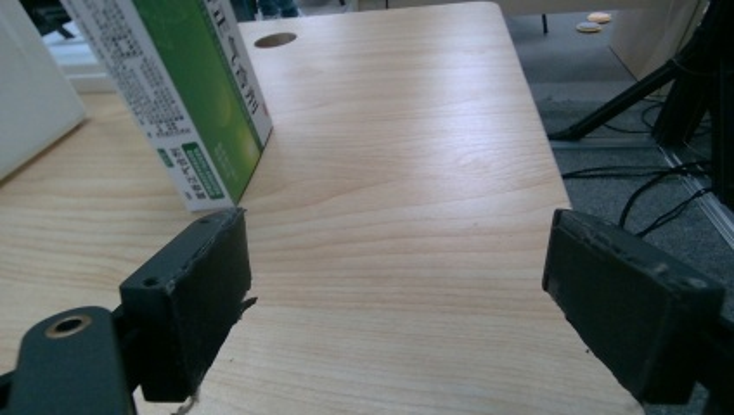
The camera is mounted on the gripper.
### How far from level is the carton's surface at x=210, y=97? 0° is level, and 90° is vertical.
89°.

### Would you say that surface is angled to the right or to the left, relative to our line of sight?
Right.

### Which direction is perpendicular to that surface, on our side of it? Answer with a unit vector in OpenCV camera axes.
[0.99, -0.06, -0.14]

